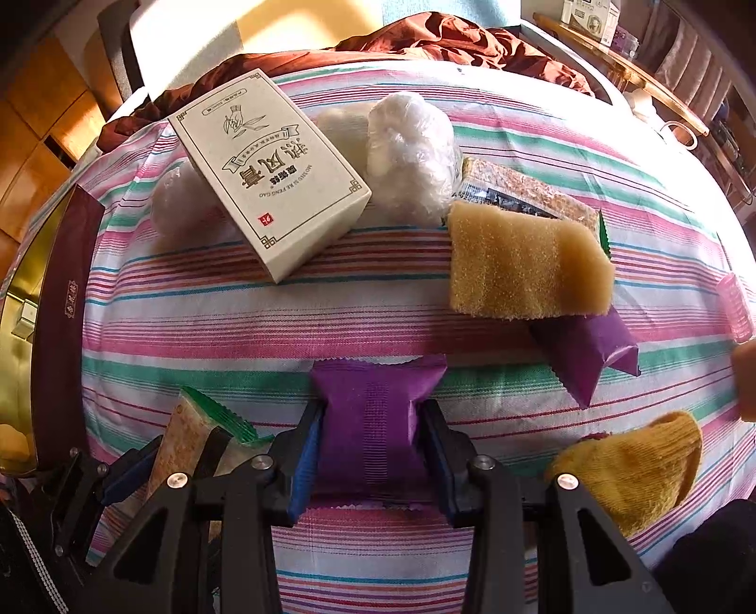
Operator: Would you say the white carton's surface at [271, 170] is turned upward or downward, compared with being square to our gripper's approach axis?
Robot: up
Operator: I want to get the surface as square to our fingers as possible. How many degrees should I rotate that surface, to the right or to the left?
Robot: turn it left by 14 deg
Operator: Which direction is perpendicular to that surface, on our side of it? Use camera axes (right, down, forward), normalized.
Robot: [0.25, -0.07, -0.97]
